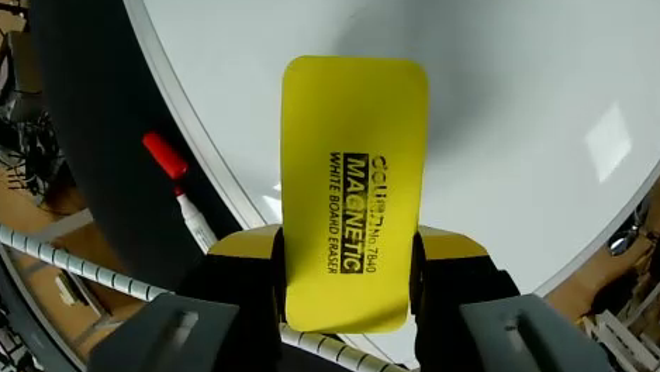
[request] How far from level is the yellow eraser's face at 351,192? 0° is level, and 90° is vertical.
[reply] 6°
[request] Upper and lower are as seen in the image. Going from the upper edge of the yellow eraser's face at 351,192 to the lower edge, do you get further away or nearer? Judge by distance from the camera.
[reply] further away
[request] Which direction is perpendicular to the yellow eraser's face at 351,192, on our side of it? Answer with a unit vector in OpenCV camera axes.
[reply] x=-0.04, y=0.24, z=-0.97
